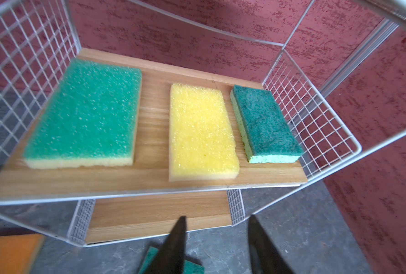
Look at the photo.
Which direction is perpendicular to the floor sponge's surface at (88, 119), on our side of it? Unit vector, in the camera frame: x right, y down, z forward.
(0.25, -0.59, -0.77)
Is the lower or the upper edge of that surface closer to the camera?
Lower.
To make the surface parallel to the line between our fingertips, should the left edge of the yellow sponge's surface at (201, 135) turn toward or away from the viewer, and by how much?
Turn it away from the viewer by 17 degrees.
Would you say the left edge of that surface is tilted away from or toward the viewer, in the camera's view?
Toward.
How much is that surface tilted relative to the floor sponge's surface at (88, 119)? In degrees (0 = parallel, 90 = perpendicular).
1 degree.
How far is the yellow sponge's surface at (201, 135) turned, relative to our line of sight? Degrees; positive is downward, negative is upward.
-38
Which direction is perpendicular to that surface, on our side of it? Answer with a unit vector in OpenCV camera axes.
(0.23, -0.59, -0.77)
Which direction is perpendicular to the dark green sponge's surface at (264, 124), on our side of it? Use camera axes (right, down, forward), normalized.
(0.19, -0.60, -0.78)
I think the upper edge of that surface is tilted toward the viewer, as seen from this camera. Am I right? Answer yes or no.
No.
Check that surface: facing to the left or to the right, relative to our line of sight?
Right.
